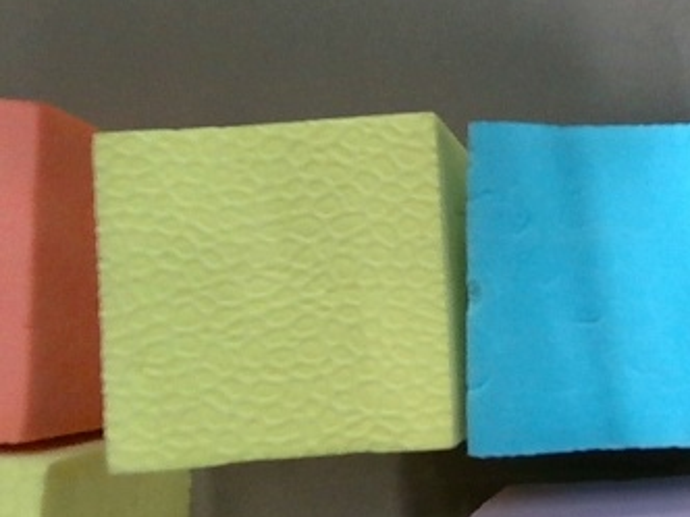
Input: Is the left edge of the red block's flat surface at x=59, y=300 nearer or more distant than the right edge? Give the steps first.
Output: Normal (right, down, forward): (0.90, -0.05, -0.42)
Result: Nearer.
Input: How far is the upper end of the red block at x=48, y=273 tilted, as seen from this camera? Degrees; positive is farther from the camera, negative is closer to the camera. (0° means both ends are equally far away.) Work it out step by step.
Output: Ends: upper x=46, y=103; lower x=51, y=440
Axis, lower to upper (right, down, forward): (-0.02, -0.99, 0.11)
Result: 6
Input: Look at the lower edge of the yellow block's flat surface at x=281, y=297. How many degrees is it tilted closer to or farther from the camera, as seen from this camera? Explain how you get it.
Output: Normal (right, down, forward): (-0.32, -0.10, -0.94)
Result: Closer by 3°.
